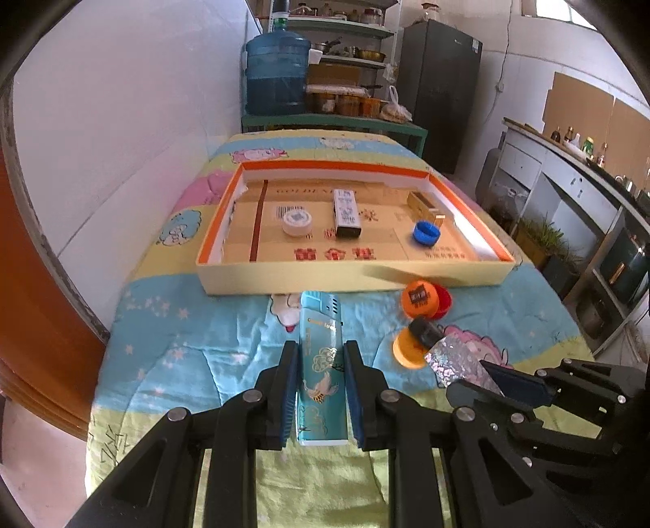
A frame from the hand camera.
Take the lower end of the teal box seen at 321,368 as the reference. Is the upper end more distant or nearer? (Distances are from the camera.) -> More distant
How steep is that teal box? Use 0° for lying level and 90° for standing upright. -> 9 degrees
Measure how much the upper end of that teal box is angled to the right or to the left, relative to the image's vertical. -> 0 degrees
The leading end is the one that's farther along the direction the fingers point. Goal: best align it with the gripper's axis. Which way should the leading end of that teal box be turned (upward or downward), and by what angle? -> Turn it down by 40 degrees
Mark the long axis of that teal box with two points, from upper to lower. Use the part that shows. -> 321,291 and 322,445
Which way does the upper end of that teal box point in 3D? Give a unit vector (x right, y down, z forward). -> (-0.01, -0.78, 0.63)
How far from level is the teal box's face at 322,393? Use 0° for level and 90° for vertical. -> 12 degrees
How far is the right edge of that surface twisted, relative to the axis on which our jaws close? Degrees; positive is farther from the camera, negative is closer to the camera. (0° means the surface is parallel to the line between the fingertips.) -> 6
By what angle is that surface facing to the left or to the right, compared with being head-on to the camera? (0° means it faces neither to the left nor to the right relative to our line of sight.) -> Right by 7 degrees
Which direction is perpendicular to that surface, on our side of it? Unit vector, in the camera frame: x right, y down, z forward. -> (0.13, -0.58, -0.80)
